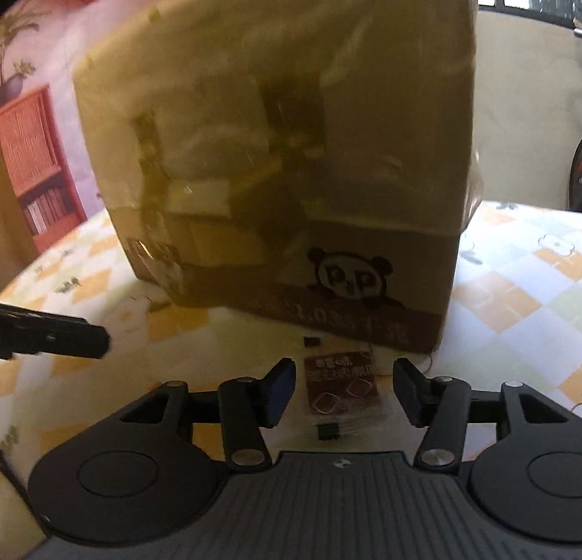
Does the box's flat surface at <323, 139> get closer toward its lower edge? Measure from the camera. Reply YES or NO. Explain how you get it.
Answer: Normal (right, down, forward): (-0.47, 0.59, -0.66)
Result: NO
